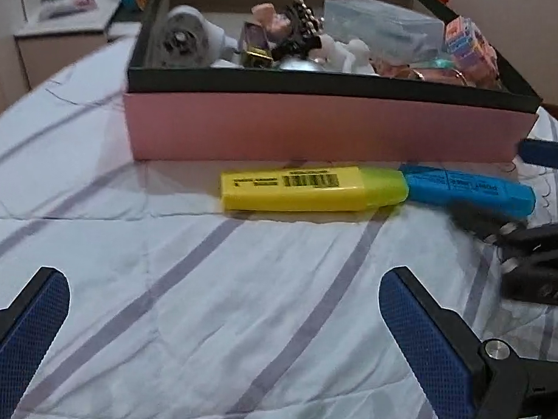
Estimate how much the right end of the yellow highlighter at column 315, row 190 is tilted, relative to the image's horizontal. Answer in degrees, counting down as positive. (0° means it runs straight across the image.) -1
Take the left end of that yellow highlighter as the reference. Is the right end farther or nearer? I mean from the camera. farther
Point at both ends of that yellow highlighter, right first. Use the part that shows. column 408, row 188 and column 221, row 191
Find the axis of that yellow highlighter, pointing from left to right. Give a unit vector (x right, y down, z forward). x=0.99, y=-0.02, z=0.16
